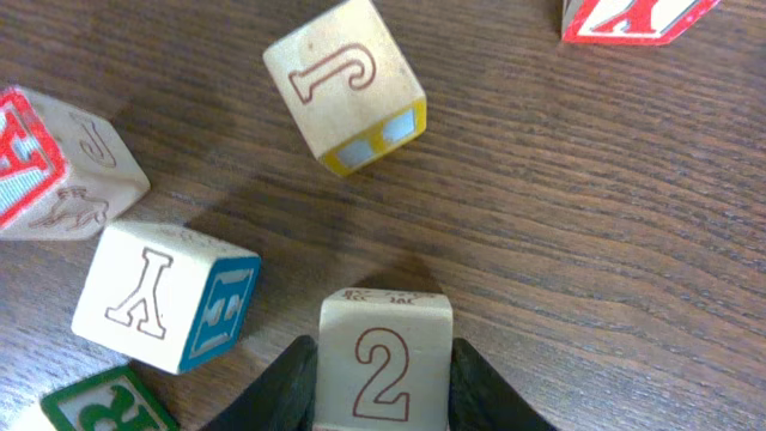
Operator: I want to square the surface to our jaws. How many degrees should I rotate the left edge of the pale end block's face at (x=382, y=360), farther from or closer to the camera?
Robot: Turn it 3° closer to the camera
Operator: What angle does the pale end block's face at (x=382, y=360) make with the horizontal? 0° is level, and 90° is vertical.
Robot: 3°
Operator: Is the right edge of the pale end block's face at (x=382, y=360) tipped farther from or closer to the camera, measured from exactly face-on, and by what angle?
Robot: 3° closer
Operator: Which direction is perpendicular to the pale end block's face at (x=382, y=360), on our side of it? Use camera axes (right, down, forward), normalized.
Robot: (-0.05, -0.12, -0.99)
